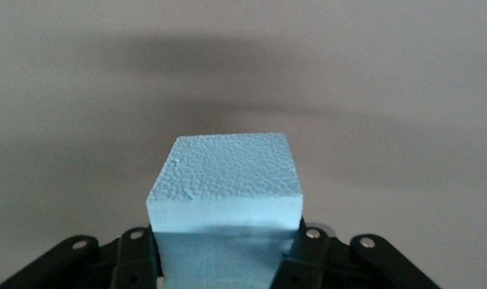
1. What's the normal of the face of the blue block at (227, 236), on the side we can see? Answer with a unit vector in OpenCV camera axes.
x=0.01, y=0.39, z=-0.92
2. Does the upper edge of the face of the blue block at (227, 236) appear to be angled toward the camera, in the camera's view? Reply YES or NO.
YES
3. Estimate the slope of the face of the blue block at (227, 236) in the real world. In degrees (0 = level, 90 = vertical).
9°
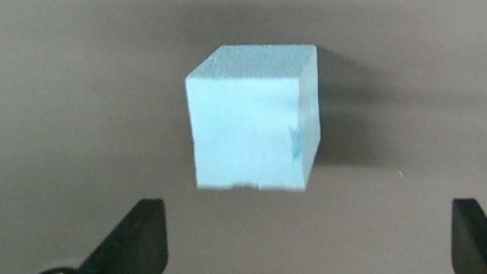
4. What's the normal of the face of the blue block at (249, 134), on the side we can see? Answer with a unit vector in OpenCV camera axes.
x=-0.24, y=0.40, z=-0.88
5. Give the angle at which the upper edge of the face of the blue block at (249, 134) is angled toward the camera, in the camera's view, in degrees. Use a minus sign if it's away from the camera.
24
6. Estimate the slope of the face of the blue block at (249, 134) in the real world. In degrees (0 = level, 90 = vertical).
3°
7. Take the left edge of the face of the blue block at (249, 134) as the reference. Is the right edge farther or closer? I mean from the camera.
closer
